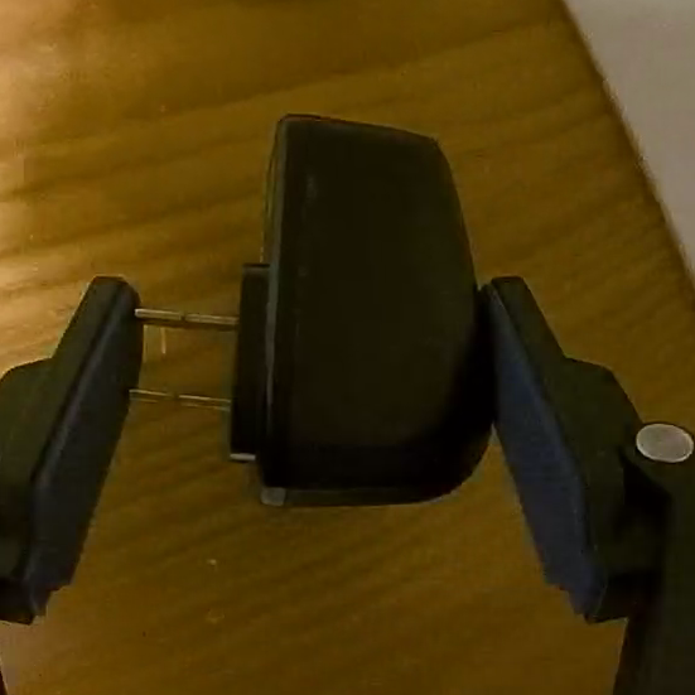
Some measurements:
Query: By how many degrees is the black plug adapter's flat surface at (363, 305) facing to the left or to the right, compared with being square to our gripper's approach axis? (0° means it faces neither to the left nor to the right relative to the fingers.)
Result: Right by 13°.
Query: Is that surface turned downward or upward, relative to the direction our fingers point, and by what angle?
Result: Up by 45°.
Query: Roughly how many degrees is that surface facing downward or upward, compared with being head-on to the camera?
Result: Up by 14°.
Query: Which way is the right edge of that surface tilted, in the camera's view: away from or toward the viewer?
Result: Away.
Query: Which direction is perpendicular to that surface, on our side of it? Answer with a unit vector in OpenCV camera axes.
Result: [0.23, -0.18, -0.96]
